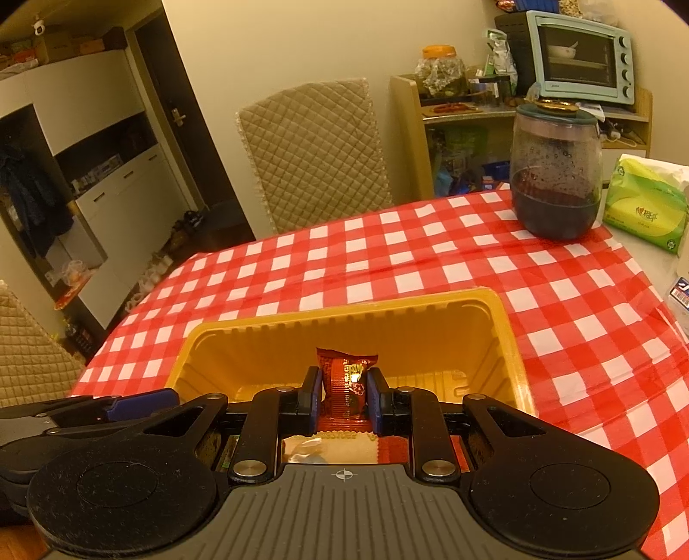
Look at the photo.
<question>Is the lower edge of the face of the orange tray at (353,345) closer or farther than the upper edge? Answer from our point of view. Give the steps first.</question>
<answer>Normal (right, down, forward): (-0.16, 0.42, -0.90)
Result: Farther.</answer>
